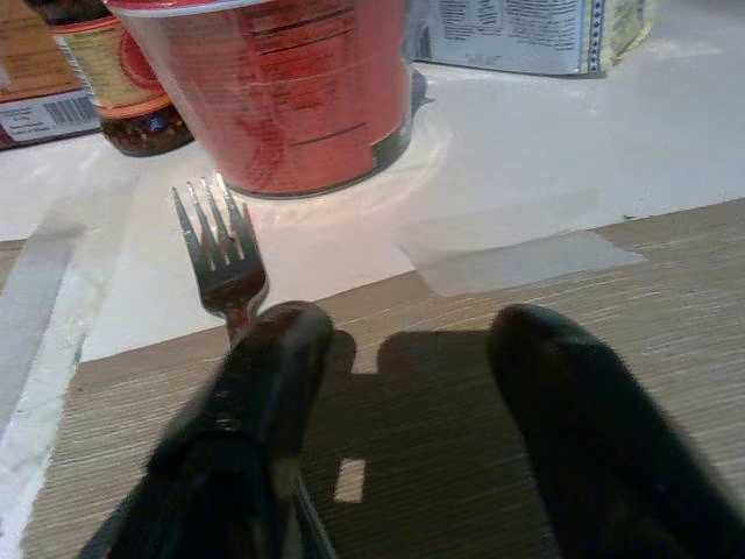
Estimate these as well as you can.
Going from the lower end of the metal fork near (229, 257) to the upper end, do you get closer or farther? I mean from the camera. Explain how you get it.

Ends: upper (222, 175); lower (236, 339)
Axis, lower to upper (right, down, forward): x=-0.27, y=-0.64, z=0.72
Result: farther

